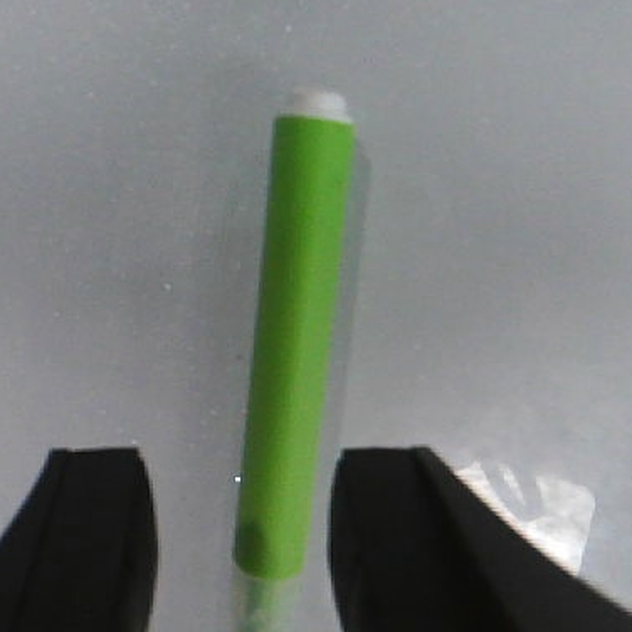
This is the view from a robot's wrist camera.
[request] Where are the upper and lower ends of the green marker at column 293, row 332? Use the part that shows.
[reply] column 321, row 91 and column 266, row 579
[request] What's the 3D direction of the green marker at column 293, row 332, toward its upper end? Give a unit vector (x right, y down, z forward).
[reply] x=0.12, y=-0.98, z=-0.16
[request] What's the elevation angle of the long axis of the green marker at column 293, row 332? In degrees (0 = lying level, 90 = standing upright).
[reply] 2 degrees
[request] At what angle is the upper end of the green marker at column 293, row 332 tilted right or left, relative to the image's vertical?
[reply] 6 degrees right
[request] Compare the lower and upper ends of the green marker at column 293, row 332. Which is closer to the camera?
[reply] upper
